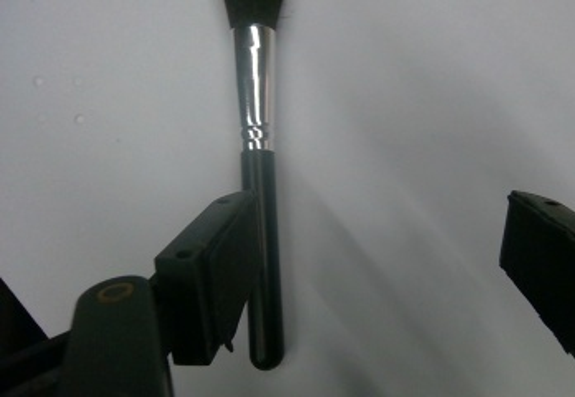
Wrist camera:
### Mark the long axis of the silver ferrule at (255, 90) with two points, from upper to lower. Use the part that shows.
(254, 24) and (256, 149)

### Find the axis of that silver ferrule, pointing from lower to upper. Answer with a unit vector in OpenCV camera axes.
x=-0.03, y=-0.99, z=0.10

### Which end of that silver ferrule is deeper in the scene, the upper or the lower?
The upper end

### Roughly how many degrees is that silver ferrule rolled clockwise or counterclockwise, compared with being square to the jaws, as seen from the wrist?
Counterclockwise by 3°

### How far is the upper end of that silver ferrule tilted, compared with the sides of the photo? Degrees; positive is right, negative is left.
-1

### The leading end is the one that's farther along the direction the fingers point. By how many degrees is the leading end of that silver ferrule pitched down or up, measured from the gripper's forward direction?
Up by 67°

